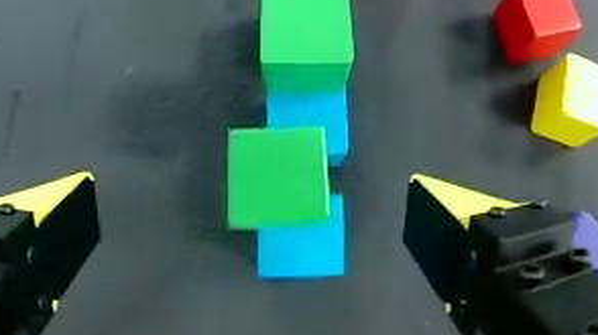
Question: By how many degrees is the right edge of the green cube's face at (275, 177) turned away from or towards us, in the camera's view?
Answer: 3° towards us

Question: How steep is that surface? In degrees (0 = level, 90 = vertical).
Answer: 0°

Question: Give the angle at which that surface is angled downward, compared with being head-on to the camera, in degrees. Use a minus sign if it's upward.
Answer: -7

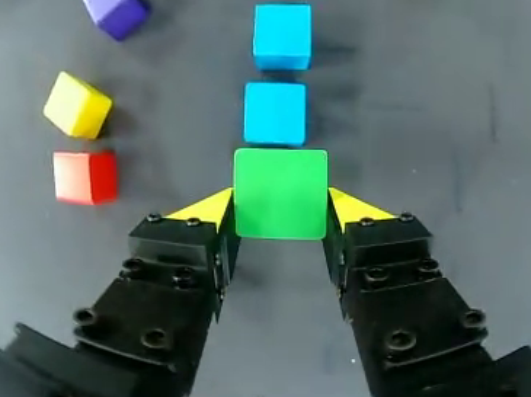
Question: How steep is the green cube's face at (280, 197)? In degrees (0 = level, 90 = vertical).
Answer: 2°

